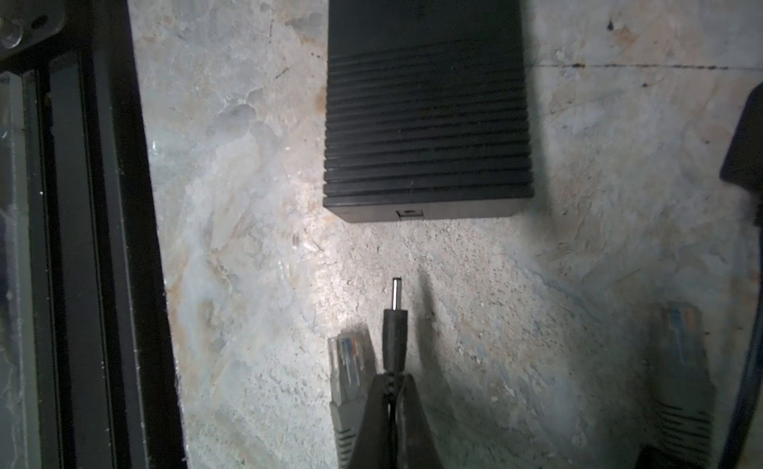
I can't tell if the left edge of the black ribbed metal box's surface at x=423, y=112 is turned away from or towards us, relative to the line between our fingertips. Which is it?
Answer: Away from us
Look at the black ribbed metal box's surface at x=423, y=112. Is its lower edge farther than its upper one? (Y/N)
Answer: N
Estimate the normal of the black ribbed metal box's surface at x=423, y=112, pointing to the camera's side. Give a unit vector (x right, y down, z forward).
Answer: x=-0.21, y=-0.12, z=-0.97
